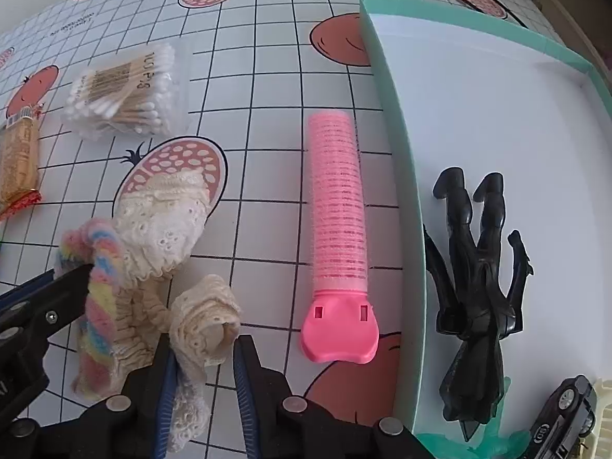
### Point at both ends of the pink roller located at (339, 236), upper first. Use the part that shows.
(324, 110) and (339, 363)

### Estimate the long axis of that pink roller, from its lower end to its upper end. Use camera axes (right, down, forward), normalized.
(-0.02, -0.92, 0.38)

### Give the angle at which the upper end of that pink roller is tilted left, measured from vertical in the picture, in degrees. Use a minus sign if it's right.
3

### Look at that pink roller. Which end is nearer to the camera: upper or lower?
the lower end

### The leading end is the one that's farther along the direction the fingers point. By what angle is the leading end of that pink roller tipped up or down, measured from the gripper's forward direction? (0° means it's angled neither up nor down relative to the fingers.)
59 deg up

